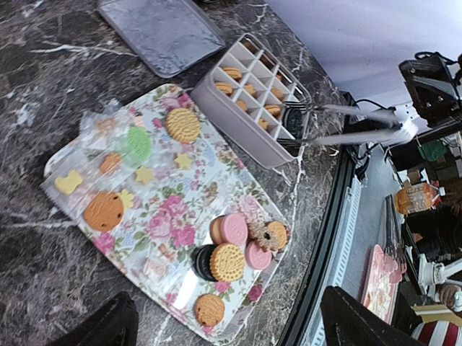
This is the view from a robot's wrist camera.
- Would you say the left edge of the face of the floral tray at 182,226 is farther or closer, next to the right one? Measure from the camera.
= Closer
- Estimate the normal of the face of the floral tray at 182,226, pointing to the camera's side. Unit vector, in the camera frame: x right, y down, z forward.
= (0.60, -0.27, -0.76)
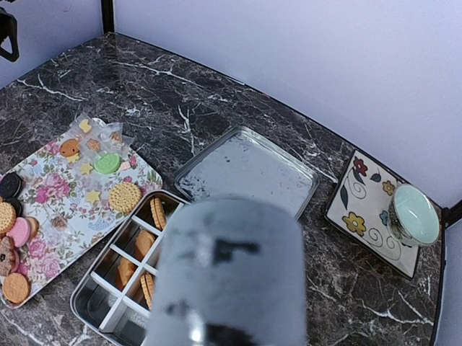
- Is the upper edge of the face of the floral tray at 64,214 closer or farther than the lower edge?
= Farther
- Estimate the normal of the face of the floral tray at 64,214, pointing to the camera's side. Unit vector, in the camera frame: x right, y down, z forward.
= (0.18, -0.59, -0.79)
